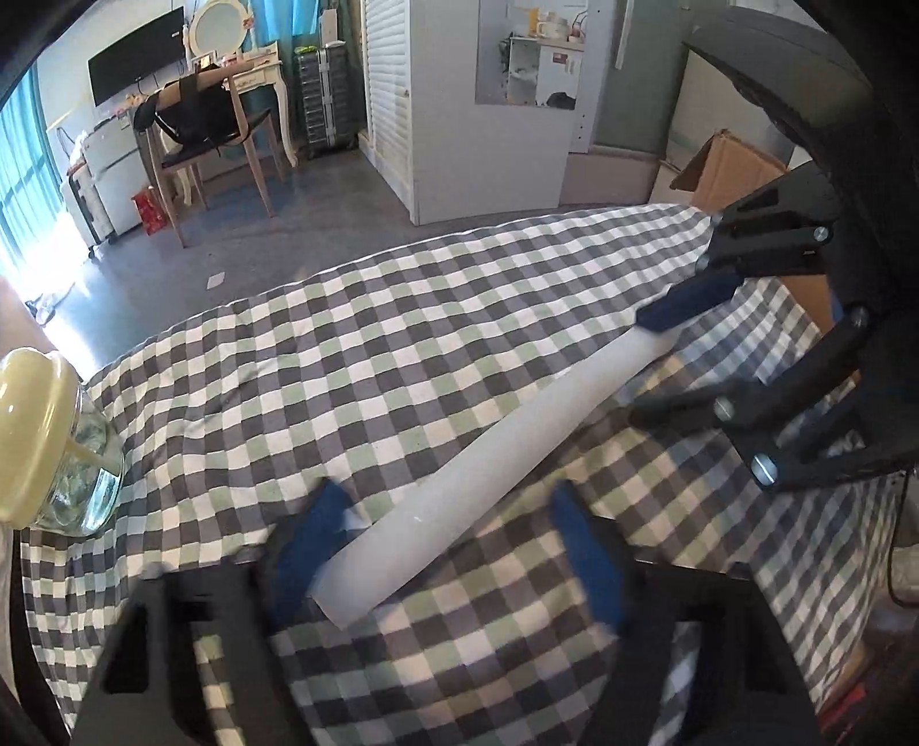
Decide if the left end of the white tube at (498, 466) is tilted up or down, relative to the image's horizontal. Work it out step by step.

Ends: left (315, 601); right (665, 310)
Result: down

